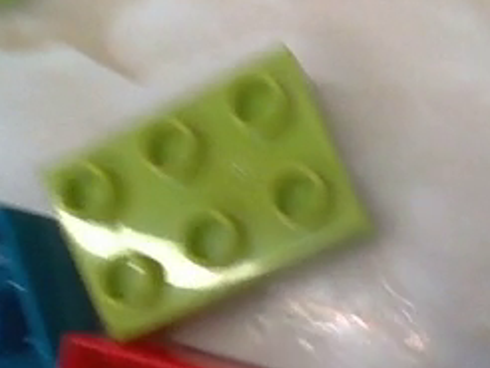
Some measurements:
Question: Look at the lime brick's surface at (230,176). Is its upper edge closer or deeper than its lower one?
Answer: deeper

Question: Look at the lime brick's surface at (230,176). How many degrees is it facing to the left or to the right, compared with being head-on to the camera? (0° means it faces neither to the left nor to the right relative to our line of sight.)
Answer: to the left by 20°

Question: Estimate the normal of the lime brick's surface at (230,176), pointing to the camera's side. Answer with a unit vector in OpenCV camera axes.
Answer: [-0.31, -0.17, -0.93]

